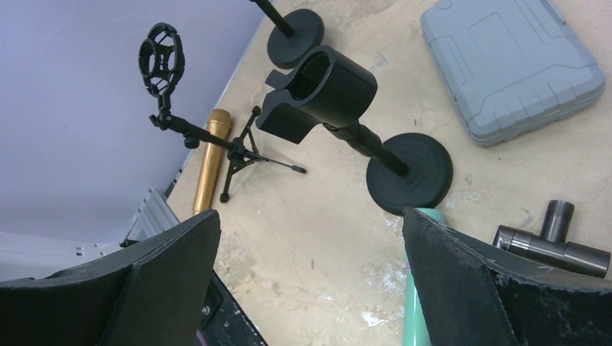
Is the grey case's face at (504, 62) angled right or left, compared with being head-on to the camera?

left

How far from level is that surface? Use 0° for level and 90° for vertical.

1 degree

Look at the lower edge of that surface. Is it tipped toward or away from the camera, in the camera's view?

toward the camera

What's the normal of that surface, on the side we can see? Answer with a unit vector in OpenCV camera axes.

(-0.61, -0.27, -0.75)

